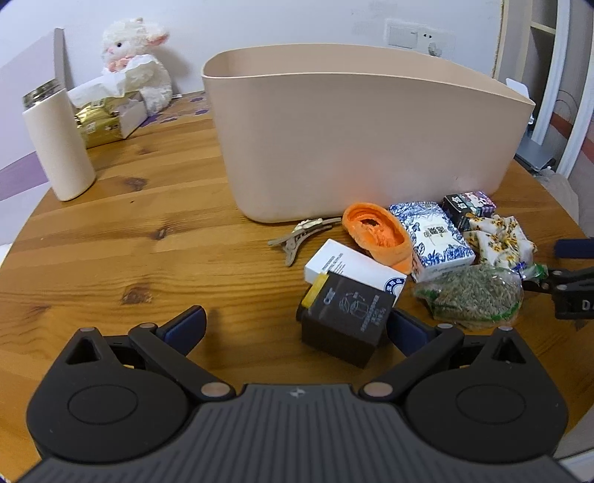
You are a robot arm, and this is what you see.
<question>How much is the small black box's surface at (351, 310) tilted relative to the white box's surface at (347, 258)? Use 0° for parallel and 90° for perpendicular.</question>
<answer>7 degrees</answer>
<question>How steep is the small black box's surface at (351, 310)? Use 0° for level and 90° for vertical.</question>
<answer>2 degrees</answer>
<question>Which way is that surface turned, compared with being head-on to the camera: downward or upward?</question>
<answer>Up</answer>
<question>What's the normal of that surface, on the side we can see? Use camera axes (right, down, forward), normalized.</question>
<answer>x=-0.01, y=-0.72, z=-0.70</answer>
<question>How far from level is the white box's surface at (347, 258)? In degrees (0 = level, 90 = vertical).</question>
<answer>6 degrees</answer>
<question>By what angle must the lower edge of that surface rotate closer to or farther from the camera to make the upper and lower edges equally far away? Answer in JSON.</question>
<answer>{"turn": "farther", "degrees": 39}</answer>
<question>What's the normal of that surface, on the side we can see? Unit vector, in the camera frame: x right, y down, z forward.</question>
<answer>x=-0.12, y=-0.68, z=-0.72</answer>
